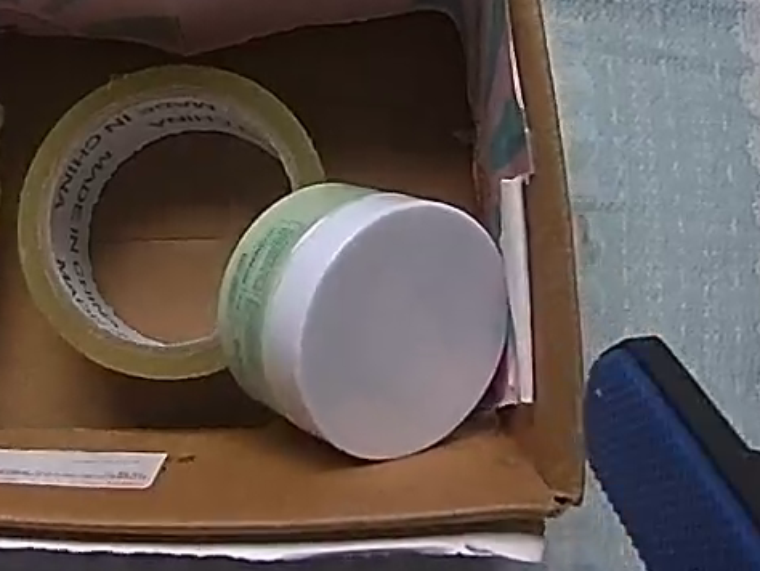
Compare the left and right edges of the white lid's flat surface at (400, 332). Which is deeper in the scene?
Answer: Right.
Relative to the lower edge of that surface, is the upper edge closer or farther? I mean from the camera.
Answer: Closer.
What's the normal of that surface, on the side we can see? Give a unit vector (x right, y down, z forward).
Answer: (0.53, 0.17, -0.83)
